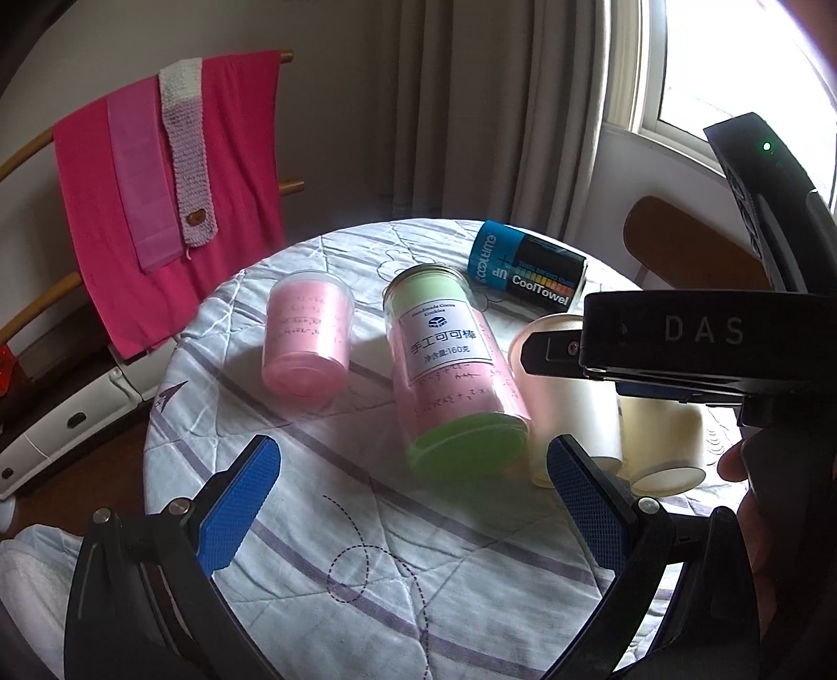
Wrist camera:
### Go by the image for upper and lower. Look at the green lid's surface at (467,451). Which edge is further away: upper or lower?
lower

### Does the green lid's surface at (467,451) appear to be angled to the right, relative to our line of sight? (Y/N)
Y

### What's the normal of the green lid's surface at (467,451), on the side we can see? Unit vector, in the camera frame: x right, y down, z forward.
[0.15, 0.63, -0.76]

